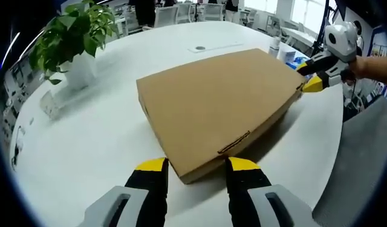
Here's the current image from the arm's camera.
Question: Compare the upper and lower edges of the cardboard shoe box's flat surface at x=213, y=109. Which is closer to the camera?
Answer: the lower edge

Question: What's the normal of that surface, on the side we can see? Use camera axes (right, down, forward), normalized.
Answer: x=-0.02, y=-0.62, z=-0.78

